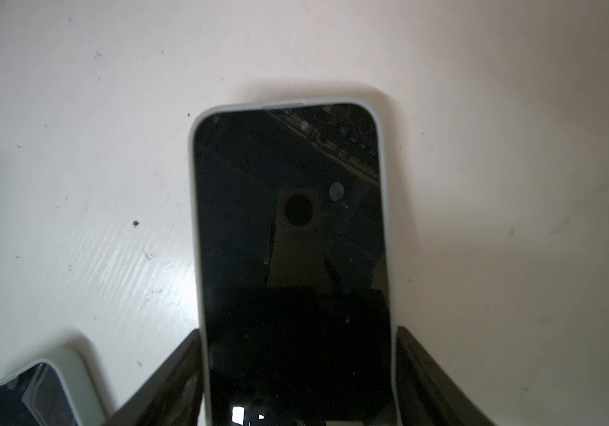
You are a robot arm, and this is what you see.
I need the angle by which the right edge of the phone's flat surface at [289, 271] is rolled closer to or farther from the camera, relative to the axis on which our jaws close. Closer to the camera by 2 degrees.
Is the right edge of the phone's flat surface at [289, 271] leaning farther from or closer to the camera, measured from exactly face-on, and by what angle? Closer to the camera by 4 degrees.
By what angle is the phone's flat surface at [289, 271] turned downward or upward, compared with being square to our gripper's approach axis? Upward by 28 degrees.
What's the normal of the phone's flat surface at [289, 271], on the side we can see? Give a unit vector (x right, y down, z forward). (0.00, -0.01, -1.00)
